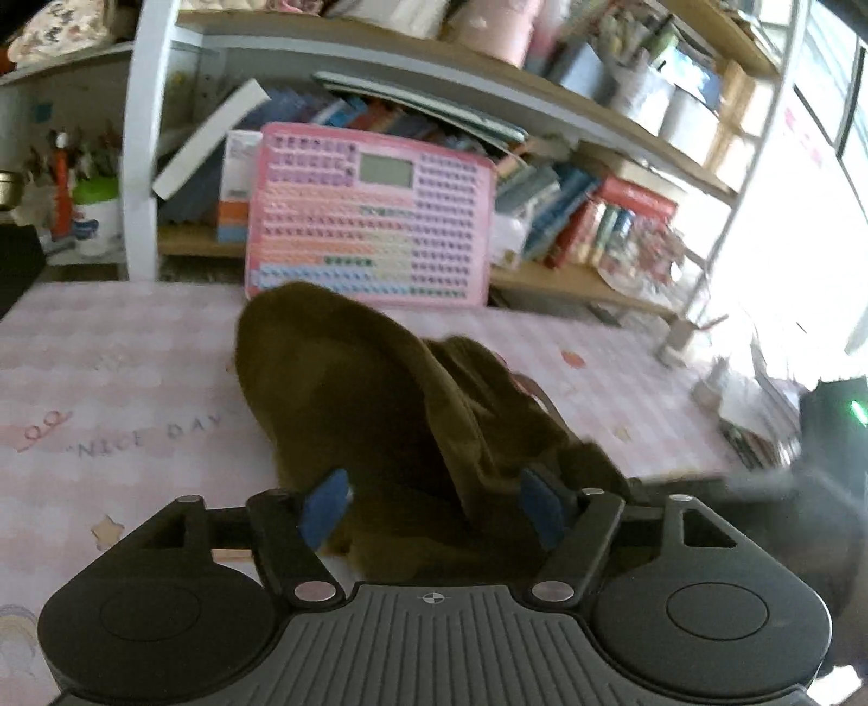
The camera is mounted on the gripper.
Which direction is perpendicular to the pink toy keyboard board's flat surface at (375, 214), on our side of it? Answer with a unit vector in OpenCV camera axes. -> (0.43, 0.18, -0.88)
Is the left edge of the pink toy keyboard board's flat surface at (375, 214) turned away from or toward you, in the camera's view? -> toward me
